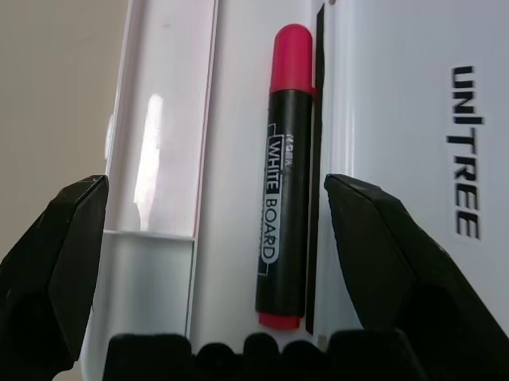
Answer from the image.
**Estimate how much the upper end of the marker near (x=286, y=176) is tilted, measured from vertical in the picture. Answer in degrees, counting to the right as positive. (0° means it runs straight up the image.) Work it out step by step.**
Ends: upper (x=294, y=24); lower (x=278, y=330)
Result: 3

